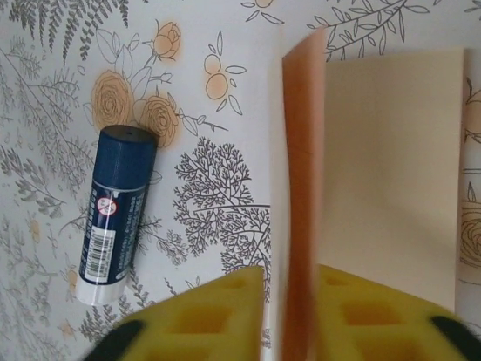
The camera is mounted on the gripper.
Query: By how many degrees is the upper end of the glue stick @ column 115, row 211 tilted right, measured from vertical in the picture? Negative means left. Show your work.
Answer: Ends: upper column 133, row 127; lower column 95, row 304
Result: 12
